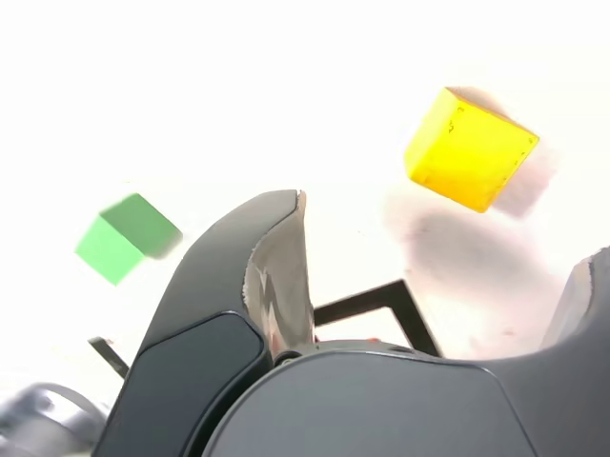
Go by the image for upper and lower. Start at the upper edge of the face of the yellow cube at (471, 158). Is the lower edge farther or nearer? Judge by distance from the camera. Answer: farther
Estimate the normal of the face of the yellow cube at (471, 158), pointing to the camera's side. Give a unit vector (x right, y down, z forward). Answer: (-0.19, 0.47, -0.87)
